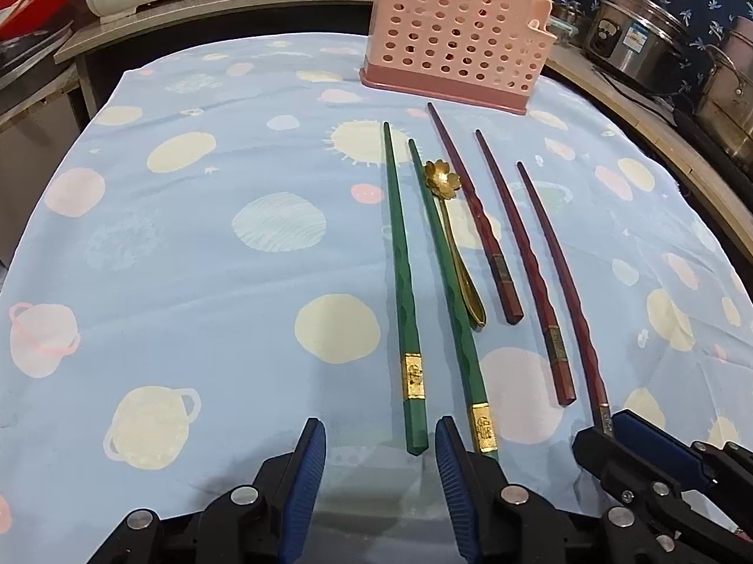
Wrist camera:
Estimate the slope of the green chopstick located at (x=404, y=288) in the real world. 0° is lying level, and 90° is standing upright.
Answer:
1°
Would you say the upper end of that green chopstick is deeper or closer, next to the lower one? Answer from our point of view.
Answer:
deeper
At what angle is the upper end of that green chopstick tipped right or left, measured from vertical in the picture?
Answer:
left by 6°
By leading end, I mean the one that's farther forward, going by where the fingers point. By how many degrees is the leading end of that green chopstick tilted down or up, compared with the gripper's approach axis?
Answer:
up by 43°
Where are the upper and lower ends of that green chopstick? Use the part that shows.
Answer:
(x=385, y=122) and (x=419, y=455)
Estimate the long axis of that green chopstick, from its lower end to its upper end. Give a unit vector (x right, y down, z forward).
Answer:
[-0.03, -0.77, 0.64]
